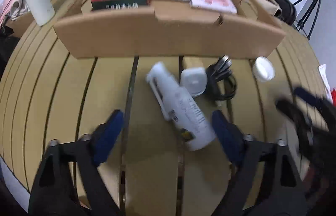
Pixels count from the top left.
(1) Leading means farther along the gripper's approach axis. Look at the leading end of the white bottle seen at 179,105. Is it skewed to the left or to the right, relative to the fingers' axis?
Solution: to the left
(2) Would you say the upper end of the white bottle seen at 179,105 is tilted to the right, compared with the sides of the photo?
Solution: no
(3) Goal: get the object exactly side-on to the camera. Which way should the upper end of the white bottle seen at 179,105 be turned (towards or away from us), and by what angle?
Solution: turn it towards us by 14°
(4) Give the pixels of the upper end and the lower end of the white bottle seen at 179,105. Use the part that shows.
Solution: 151,66 and 208,144
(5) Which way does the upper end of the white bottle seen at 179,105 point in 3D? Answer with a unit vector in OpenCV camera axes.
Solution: x=-0.55, y=-0.80, z=0.25
